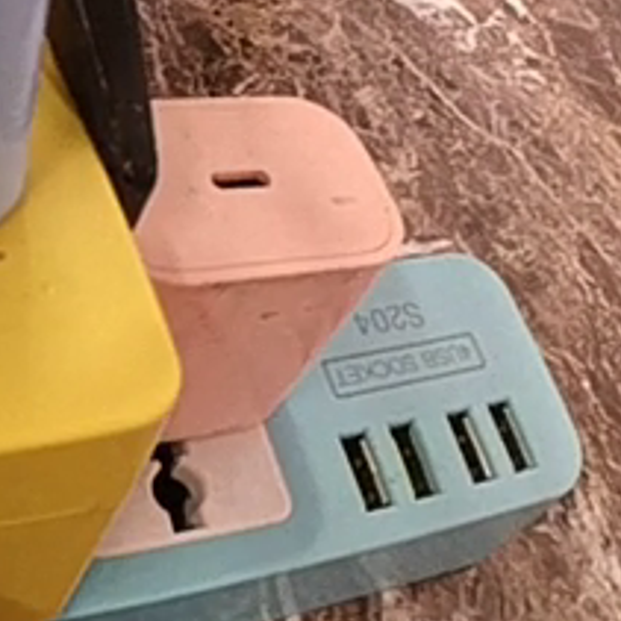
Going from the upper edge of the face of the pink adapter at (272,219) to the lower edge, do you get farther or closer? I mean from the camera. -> Closer
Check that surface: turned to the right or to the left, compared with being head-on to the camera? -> Right
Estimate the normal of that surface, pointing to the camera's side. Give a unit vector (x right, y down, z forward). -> [0.40, -0.57, -0.72]
